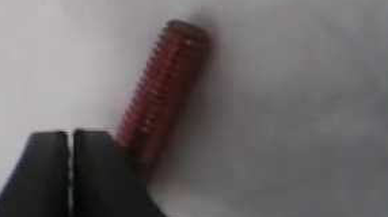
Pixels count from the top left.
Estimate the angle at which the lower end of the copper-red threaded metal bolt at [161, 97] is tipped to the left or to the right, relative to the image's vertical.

24 degrees to the left

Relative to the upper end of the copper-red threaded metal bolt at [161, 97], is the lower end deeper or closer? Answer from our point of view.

deeper

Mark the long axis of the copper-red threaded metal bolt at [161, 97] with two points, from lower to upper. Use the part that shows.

[128, 172] and [194, 23]

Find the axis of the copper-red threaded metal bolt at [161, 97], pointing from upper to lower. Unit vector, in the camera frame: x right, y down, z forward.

[-0.40, 0.85, 0.34]

